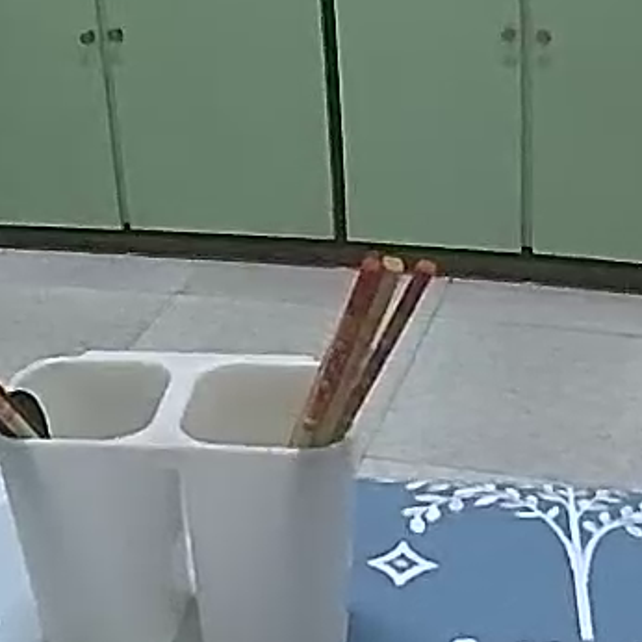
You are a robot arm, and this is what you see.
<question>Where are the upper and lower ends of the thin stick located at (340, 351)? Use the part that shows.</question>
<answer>(382, 254) and (297, 448)</answer>
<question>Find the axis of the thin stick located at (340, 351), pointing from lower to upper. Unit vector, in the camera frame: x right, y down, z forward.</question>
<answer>(0.26, -0.65, -0.72)</answer>
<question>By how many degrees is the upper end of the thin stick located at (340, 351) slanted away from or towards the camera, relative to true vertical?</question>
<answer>24 degrees towards</answer>
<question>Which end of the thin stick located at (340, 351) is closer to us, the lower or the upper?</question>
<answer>upper</answer>
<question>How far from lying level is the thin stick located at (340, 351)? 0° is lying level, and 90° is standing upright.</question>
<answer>61 degrees</answer>
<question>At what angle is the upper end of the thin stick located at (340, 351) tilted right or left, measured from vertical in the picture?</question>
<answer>24 degrees right</answer>
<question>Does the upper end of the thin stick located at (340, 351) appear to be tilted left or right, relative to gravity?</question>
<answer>right</answer>
